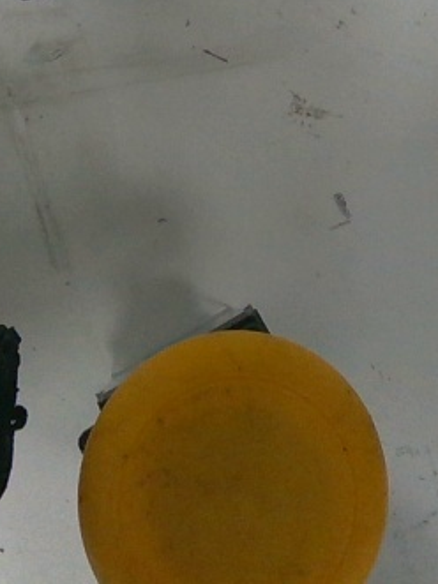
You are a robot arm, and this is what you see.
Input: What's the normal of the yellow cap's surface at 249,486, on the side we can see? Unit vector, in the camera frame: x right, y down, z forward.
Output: [0.08, -0.10, -0.99]
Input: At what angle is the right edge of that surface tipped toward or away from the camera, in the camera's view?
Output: away by 7°
